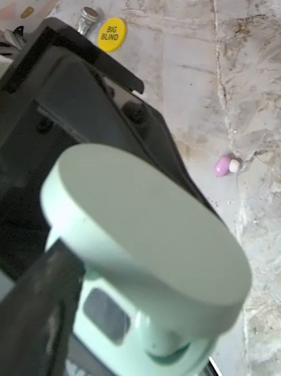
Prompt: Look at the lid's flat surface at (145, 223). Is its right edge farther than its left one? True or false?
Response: true

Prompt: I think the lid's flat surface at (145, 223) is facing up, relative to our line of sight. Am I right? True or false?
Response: true

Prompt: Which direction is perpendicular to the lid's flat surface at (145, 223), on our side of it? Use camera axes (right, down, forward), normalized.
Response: [0.42, -0.72, -0.55]

